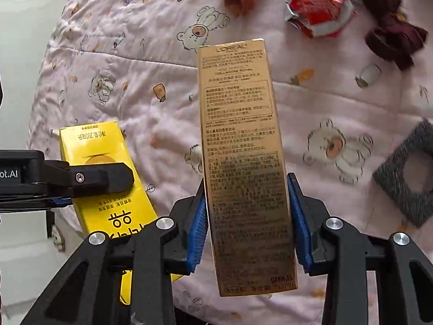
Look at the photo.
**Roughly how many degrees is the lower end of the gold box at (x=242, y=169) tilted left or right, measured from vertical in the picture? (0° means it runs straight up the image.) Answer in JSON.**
{"direction": "right", "degrees": 7}

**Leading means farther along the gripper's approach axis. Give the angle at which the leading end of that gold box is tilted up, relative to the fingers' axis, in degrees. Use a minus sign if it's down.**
58

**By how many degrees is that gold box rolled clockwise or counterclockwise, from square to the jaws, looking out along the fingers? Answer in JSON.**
{"direction": "counterclockwise", "degrees": 8}

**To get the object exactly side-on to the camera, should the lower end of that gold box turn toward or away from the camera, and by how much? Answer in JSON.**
{"turn": "away", "degrees": 8}

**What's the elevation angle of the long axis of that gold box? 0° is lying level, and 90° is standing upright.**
7°

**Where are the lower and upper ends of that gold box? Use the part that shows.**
(x=258, y=295) and (x=229, y=41)

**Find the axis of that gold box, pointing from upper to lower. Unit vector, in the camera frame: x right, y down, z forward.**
[0.09, 0.99, -0.14]

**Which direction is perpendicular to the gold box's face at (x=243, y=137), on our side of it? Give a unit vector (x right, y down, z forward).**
[-0.19, -0.10, -0.98]

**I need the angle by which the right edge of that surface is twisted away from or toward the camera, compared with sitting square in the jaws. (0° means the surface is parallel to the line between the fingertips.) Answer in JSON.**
{"direction": "toward", "degrees": 4}

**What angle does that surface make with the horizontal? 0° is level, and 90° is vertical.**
15°

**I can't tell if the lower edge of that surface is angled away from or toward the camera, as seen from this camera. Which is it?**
toward

